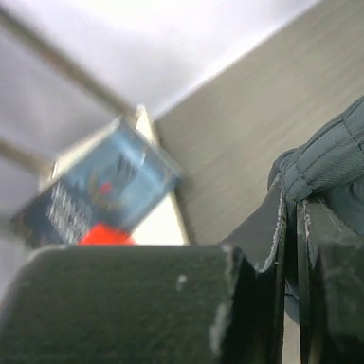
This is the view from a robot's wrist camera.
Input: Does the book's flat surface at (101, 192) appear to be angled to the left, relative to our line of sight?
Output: Yes
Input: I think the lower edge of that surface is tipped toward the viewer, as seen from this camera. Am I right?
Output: Yes
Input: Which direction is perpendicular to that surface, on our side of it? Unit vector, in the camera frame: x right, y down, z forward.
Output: x=-0.47, y=-0.32, z=-0.82
